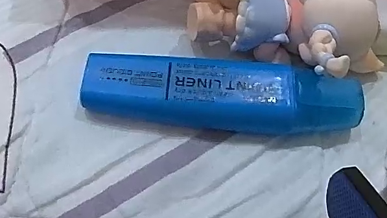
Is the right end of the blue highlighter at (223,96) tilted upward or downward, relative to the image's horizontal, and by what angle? 5 deg downward
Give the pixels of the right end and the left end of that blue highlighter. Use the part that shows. (364,107) and (81,82)
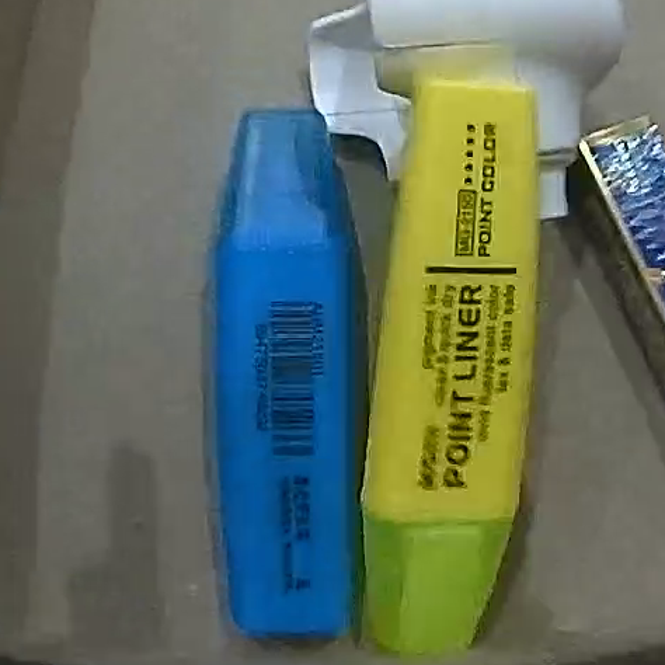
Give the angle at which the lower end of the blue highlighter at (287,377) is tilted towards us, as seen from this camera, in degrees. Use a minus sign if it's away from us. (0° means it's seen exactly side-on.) 6
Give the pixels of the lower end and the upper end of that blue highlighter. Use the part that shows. (294,642) and (285,107)
